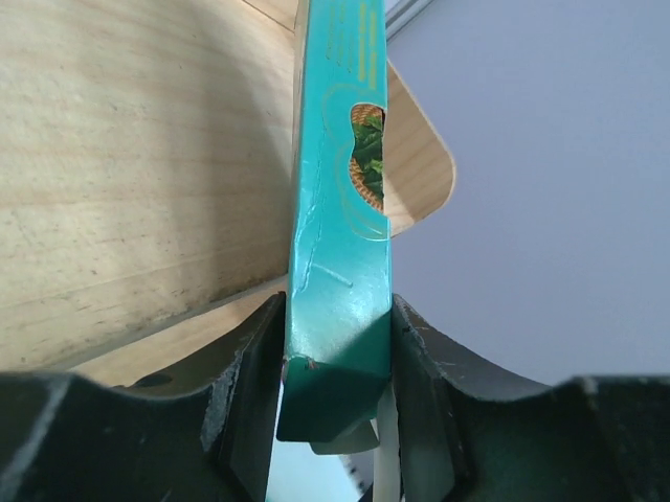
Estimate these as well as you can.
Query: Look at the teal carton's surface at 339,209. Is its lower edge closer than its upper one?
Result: Yes
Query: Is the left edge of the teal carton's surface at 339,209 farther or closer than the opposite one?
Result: Closer
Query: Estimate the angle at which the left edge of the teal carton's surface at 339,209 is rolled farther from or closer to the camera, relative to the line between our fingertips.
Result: 20° closer to the camera
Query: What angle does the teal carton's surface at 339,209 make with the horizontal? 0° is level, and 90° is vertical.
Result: 39°
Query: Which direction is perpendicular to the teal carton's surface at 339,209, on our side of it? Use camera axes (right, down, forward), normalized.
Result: [0.32, -0.36, -0.87]
